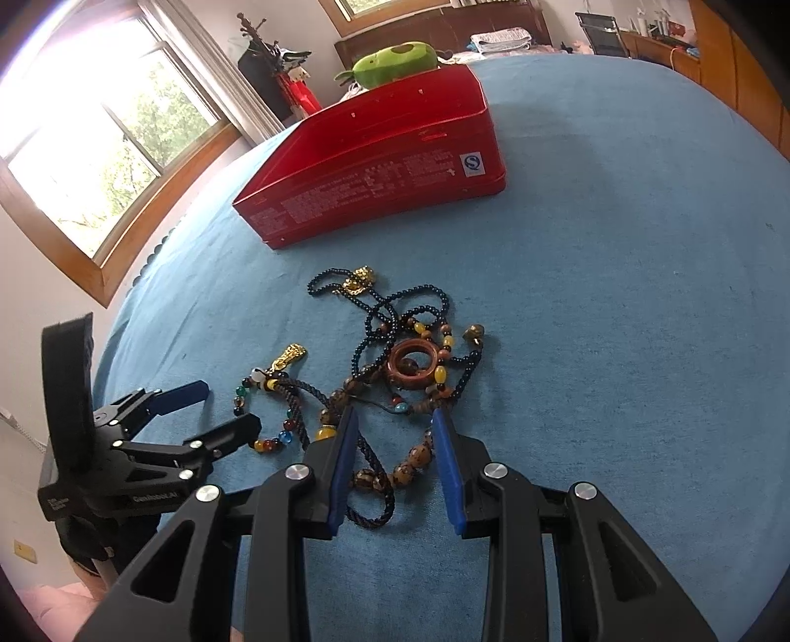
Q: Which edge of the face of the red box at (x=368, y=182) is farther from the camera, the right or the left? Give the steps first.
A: Normal (right, down, forward): x=-0.14, y=0.83, z=-0.53
Result: Left
